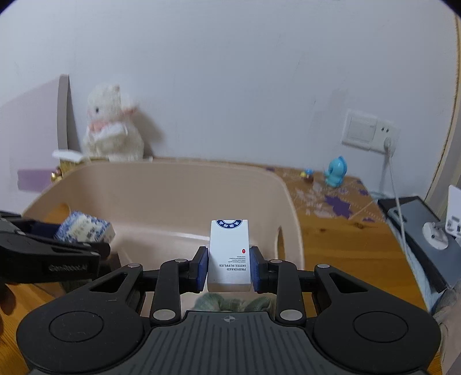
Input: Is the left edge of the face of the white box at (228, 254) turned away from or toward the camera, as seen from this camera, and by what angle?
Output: 0°
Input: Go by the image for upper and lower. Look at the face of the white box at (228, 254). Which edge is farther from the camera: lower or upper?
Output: the upper edge
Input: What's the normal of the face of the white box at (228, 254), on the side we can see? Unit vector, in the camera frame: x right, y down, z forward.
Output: x=0.01, y=-0.77, z=-0.64
